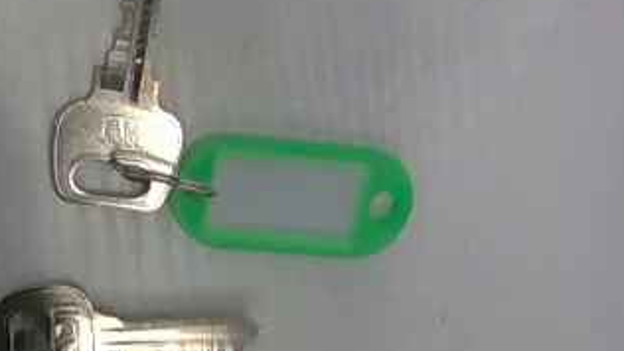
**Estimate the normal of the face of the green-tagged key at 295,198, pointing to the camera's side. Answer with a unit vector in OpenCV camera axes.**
x=0.44, y=0.23, z=-0.87

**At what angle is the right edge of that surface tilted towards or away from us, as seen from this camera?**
26° away

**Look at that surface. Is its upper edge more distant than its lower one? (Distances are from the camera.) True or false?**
false

